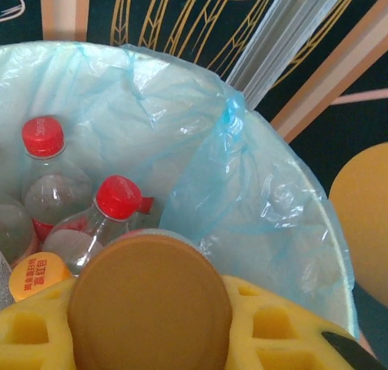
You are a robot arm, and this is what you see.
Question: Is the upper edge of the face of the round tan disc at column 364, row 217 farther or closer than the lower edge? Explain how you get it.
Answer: Normal (right, down, forward): [-0.84, 0.16, -0.51]
Result: Closer

